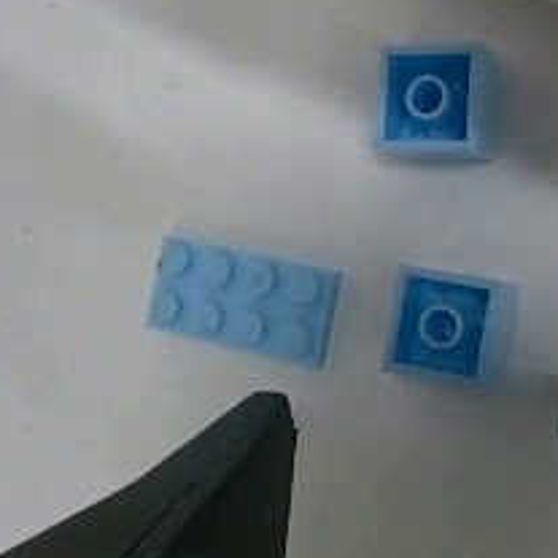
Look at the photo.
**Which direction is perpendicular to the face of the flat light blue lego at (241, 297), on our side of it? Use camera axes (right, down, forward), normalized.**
[-0.44, -0.06, -0.90]

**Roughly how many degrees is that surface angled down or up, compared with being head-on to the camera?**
3 degrees up.

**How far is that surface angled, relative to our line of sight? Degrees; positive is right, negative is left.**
-28

